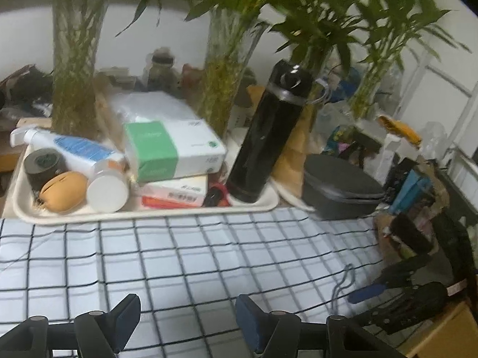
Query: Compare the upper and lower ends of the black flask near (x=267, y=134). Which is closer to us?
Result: The upper end.
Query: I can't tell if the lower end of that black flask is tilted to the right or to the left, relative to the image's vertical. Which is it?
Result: To the left.
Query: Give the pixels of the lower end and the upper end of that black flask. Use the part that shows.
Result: (x=234, y=205) and (x=299, y=64)
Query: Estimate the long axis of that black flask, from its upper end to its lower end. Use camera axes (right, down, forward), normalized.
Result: [-0.37, 0.79, 0.49]
